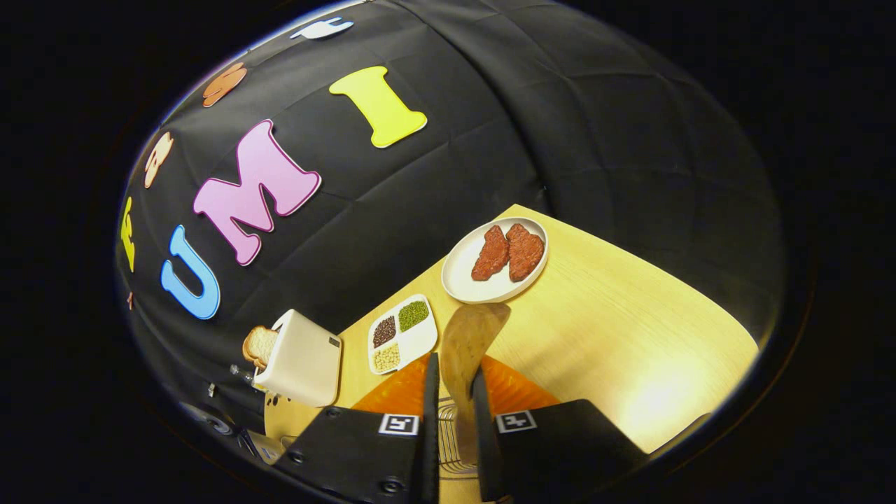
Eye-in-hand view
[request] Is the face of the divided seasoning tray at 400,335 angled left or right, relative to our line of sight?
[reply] Left
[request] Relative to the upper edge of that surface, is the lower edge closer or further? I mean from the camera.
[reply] Closer
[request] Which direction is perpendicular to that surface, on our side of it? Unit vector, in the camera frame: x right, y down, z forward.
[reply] x=-0.54, y=-0.68, z=-0.48
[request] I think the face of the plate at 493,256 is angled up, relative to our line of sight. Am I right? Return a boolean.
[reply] True
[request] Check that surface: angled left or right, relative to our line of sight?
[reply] Left
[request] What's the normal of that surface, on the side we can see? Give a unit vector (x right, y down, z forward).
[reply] x=-0.63, y=-0.59, z=-0.50
